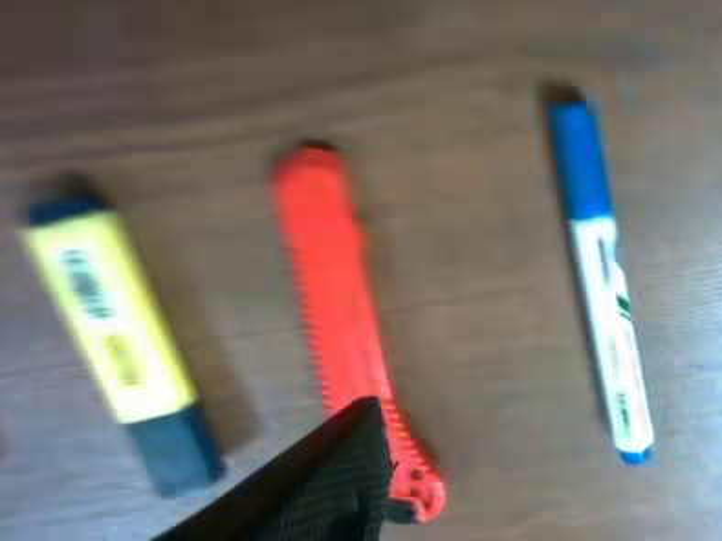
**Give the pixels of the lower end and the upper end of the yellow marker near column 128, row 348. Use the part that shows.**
column 199, row 489 and column 54, row 200

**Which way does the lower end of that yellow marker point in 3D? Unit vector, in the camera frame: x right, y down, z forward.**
(0.34, 0.91, 0.23)

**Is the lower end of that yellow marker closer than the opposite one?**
no

